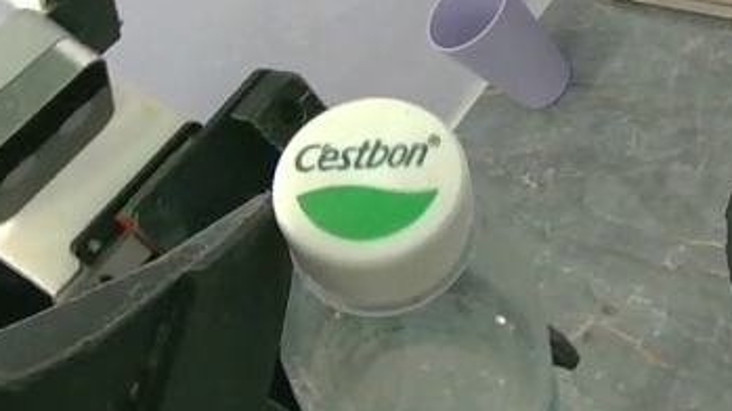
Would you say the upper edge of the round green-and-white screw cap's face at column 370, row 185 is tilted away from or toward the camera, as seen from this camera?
away from the camera
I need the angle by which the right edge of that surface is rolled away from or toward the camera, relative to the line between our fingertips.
0 degrees
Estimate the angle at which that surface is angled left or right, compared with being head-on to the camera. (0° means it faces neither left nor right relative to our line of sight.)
10 degrees left
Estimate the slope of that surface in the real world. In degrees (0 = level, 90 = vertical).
35 degrees
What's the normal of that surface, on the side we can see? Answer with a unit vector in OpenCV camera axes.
[-0.16, -0.37, -0.91]
